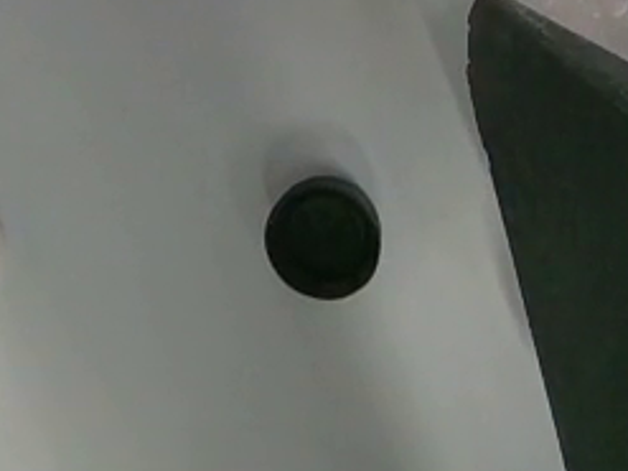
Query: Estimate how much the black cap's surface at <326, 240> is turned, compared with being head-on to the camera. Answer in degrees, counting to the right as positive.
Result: -7
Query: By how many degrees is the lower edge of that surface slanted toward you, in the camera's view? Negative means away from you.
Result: -16
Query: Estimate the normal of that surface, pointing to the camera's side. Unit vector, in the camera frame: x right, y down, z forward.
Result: x=-0.13, y=0.26, z=-0.96
